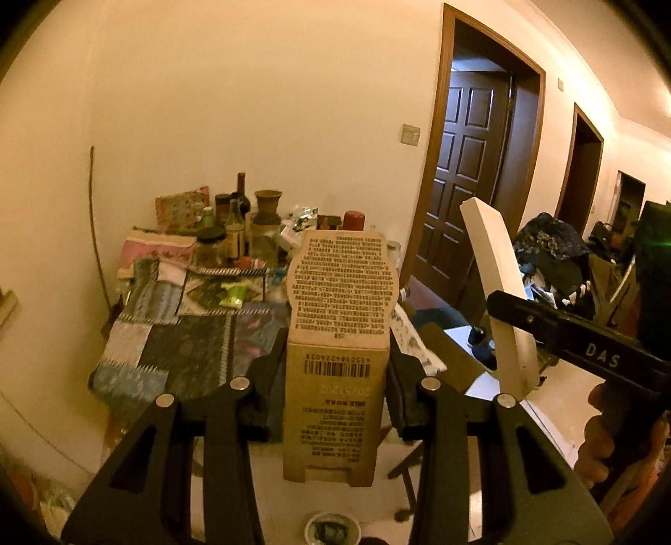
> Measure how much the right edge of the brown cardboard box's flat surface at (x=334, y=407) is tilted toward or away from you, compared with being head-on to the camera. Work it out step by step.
Normal (right, down, forward): x=-0.02, y=-0.16, z=-0.99
Result: toward by 2°
